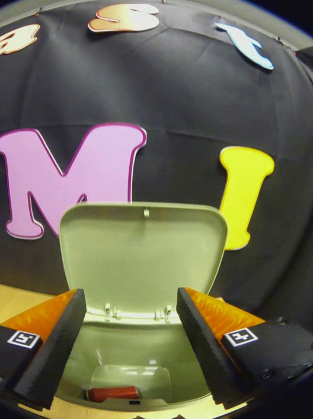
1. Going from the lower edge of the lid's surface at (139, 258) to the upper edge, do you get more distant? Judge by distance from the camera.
No.
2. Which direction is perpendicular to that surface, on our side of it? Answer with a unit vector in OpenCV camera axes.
(0.09, 0.26, -0.96)
